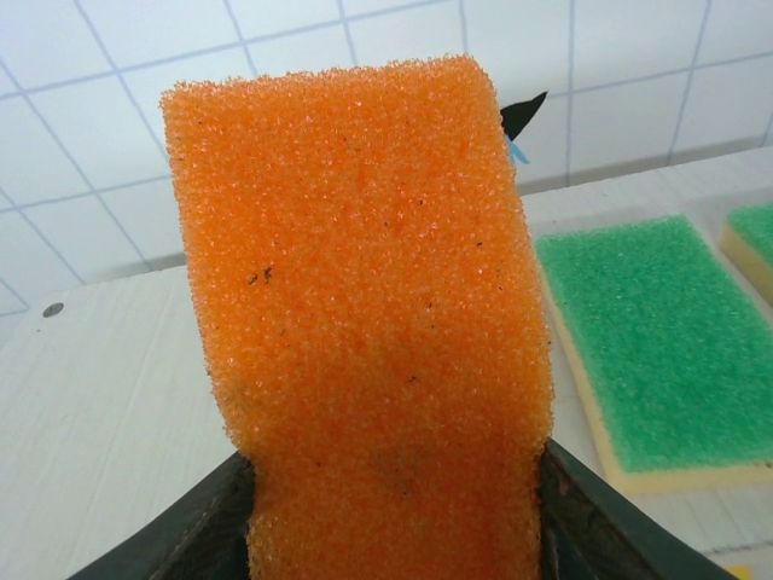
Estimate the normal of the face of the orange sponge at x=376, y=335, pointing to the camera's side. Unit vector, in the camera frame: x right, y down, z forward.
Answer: (-0.04, -0.17, -0.99)
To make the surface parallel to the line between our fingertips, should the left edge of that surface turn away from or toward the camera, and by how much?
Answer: turn it 1 degree toward the camera
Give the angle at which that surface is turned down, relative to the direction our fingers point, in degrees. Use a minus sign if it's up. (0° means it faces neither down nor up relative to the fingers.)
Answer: -35
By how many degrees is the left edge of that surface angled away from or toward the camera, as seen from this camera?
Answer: 3 degrees away from the camera
